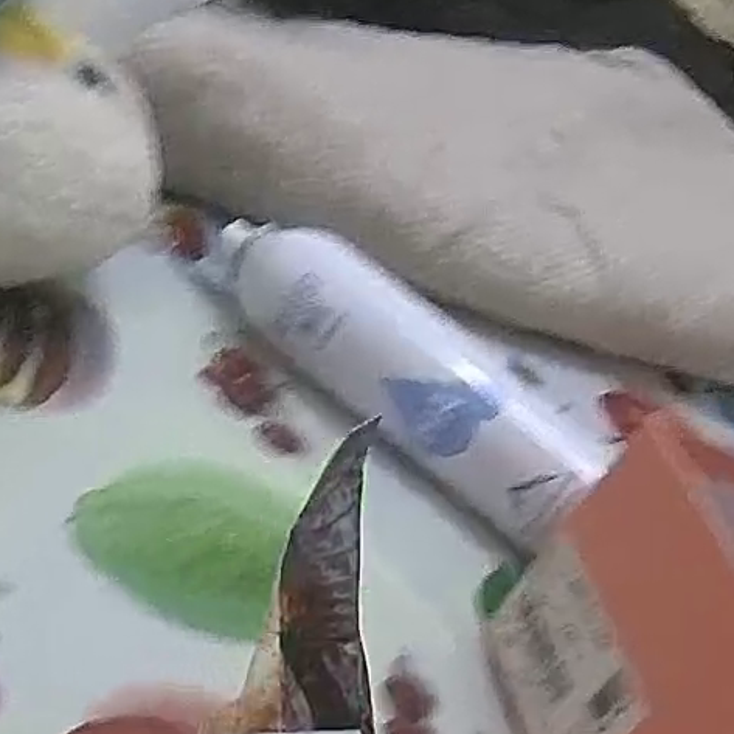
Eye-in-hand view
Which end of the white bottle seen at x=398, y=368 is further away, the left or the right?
Left
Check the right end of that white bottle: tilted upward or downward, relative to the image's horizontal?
Down
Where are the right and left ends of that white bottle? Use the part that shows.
x=570, y=514 and x=223, y=229
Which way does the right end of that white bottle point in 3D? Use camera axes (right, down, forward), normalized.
(0.76, 0.63, -0.19)
